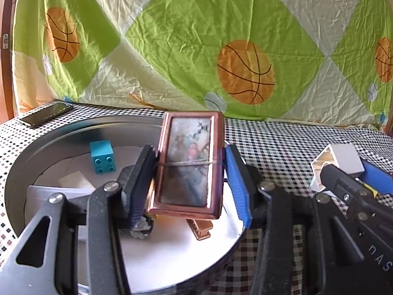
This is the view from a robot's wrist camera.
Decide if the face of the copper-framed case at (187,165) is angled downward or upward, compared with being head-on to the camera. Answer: up
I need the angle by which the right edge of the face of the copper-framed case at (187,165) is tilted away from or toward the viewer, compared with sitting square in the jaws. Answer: 6° toward
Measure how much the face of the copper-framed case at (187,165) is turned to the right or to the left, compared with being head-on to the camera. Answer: 6° left
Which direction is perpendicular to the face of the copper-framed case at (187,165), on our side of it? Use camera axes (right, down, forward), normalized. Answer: [-0.06, -0.39, -0.92]
